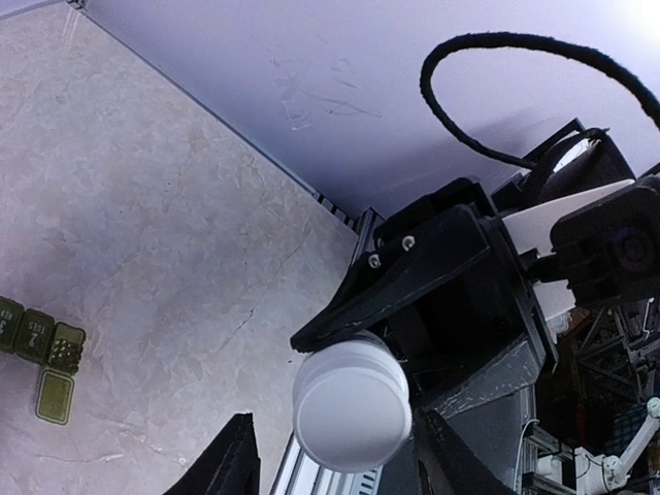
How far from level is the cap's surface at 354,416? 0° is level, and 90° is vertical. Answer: 48 degrees
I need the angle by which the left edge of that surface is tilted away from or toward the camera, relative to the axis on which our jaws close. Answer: toward by 1 degree
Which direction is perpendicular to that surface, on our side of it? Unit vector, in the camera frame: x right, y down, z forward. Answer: x=0.00, y=-0.10, z=-1.00
